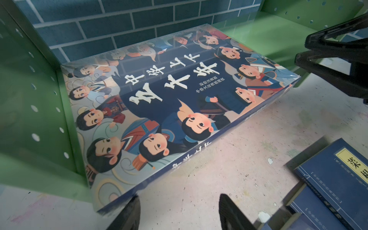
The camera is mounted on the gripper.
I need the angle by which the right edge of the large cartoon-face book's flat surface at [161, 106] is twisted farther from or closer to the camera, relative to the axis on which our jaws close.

1 degree closer

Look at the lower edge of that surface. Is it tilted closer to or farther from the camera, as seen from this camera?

closer

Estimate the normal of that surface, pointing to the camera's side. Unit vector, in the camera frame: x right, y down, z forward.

(0.02, -0.64, -0.77)

